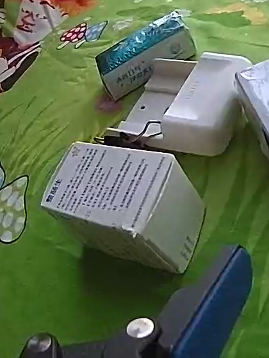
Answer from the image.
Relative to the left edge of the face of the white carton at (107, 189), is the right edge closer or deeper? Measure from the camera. closer
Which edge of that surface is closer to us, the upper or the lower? the lower edge
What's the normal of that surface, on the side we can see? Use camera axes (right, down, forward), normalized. (-0.47, -0.57, -0.67)
